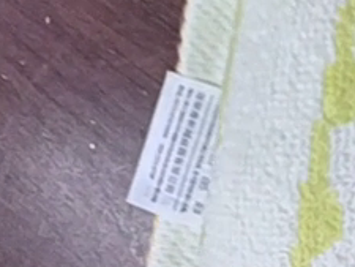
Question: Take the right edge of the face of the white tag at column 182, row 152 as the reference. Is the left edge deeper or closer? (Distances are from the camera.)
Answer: Deeper.

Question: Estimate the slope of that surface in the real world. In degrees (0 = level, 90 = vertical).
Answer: 3 degrees.

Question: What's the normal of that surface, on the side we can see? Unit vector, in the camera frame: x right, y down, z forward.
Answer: (-0.45, -0.05, -0.89)

